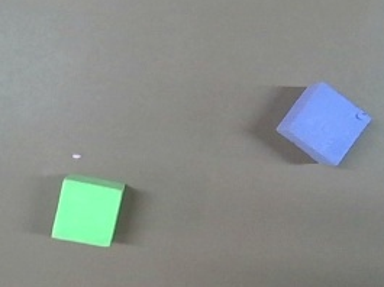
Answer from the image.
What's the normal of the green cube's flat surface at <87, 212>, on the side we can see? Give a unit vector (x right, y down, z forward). [0.07, 0.03, -1.00]
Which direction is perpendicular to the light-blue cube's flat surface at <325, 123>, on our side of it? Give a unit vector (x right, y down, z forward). [-0.04, 0.01, -1.00]
